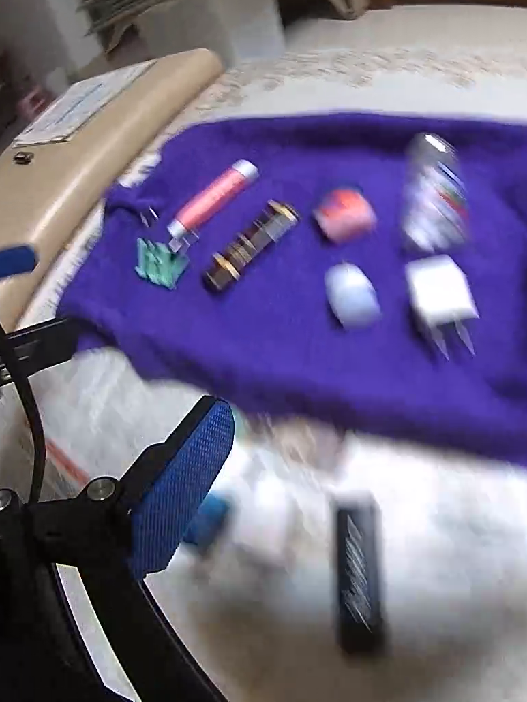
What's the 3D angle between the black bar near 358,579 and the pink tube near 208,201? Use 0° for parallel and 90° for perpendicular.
42 degrees.
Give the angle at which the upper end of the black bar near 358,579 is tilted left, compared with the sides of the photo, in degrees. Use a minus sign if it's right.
5
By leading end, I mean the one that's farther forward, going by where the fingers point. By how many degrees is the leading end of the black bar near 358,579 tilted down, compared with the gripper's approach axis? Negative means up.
-39
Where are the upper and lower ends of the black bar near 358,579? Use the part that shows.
353,500 and 365,656
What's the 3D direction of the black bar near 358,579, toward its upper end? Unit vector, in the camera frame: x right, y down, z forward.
(0.10, -0.89, 0.45)
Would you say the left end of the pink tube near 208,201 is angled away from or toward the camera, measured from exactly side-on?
Toward.
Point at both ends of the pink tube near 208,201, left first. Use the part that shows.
165,240 and 253,164
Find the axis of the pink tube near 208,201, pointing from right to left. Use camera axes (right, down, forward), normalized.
(-0.69, 0.72, -0.07)
